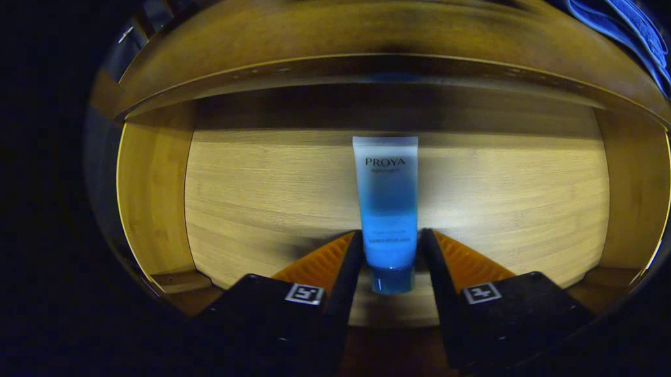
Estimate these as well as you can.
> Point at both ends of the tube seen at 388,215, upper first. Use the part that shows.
381,134 and 396,294
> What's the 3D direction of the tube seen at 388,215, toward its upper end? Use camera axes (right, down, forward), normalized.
[-0.09, -0.99, -0.15]
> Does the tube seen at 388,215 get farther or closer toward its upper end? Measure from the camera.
closer
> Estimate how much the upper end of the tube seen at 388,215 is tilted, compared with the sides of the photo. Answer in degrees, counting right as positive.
-5
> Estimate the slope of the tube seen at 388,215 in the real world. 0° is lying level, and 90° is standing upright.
5 degrees
